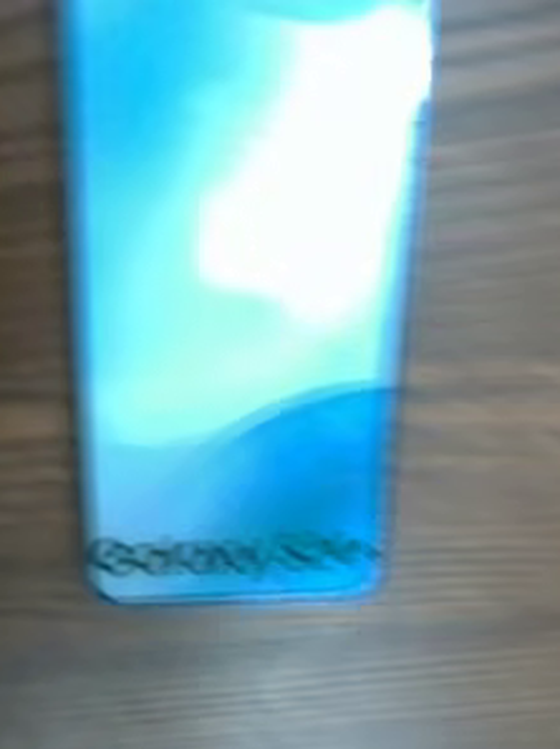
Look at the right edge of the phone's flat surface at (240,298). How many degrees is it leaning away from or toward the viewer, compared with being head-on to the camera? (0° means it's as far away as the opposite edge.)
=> 5° away from the viewer
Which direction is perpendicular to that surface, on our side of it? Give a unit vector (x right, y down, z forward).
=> [0.14, 0.21, -0.97]
